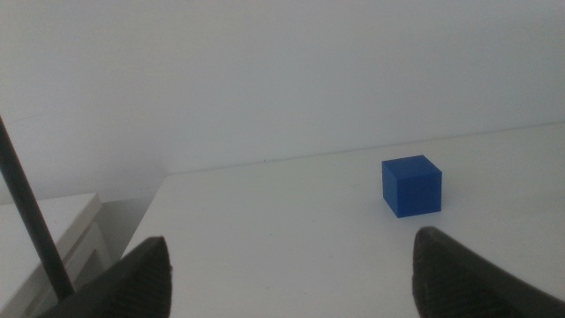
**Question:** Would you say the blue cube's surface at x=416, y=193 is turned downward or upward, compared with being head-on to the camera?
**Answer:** down

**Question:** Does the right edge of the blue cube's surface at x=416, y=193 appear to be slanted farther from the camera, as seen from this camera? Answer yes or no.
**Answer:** yes

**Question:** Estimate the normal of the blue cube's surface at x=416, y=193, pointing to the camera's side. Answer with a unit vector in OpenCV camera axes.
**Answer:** x=0.10, y=0.43, z=-0.90

